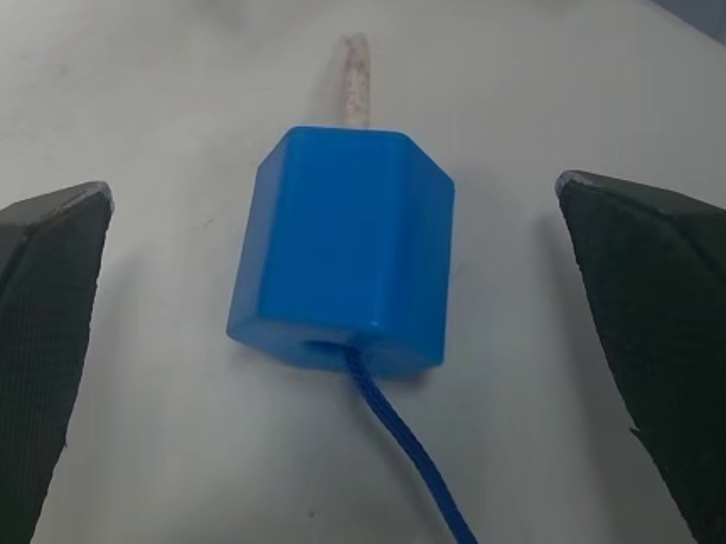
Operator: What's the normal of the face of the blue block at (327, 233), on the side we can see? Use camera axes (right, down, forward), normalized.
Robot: (-0.04, -0.38, -0.92)
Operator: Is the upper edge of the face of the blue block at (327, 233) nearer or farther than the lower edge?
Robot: farther
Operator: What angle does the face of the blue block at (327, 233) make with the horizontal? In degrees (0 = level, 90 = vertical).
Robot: 2 degrees
